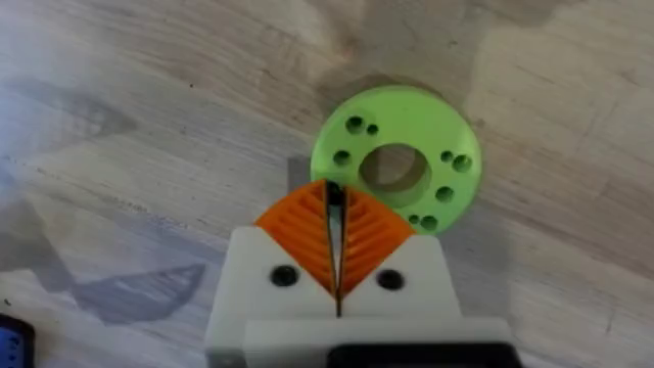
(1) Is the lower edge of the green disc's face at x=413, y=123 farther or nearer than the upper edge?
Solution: farther
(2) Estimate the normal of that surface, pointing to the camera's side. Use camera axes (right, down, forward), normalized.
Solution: [-0.09, 0.42, -0.90]
